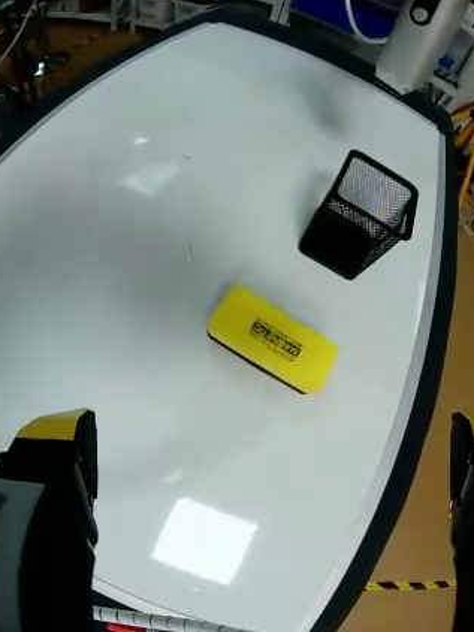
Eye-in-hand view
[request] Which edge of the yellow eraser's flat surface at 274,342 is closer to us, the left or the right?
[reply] Left.
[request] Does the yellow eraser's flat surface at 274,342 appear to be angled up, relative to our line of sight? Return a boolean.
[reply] True
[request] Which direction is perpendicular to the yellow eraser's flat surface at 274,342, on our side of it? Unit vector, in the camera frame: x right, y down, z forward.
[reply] x=0.13, y=-0.30, z=-0.95
